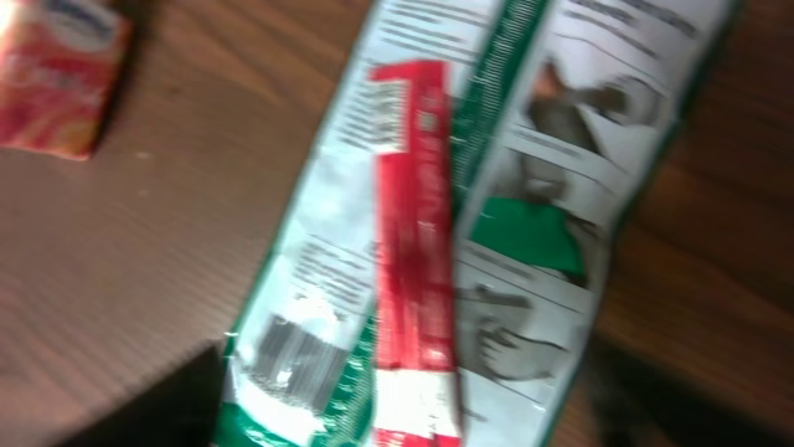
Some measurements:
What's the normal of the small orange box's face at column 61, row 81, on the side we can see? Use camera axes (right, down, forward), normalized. x=0.92, y=0.35, z=-0.17
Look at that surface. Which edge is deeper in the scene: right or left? Right.
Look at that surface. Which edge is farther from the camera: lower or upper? Lower.
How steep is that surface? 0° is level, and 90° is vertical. 89 degrees.
